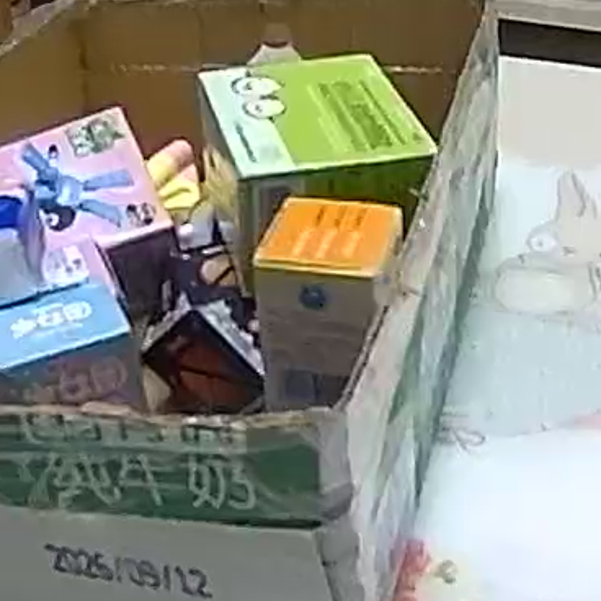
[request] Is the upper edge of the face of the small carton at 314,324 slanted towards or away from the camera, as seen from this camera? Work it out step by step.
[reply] Normal (right, down, forward): x=-0.23, y=0.56, z=-0.80
Result: Towards the camera
